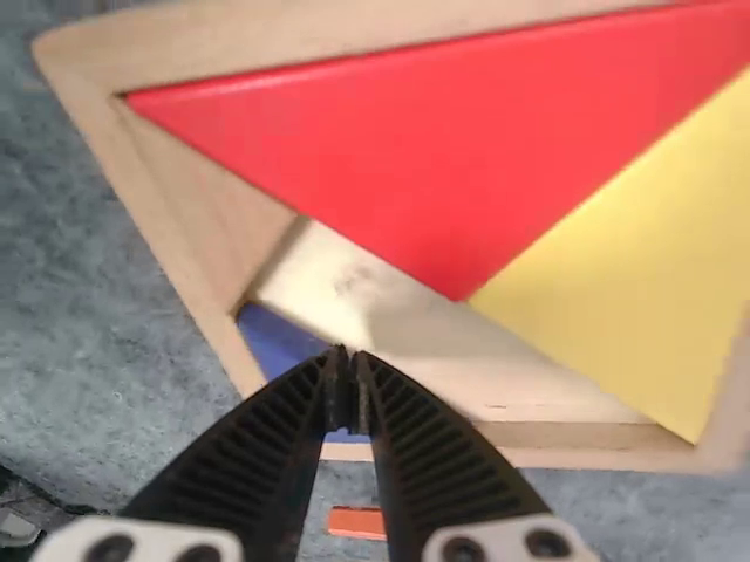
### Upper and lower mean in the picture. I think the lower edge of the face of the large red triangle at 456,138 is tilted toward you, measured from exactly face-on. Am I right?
no

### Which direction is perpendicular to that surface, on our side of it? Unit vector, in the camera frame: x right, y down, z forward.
x=-0.16, y=0.66, z=-0.74

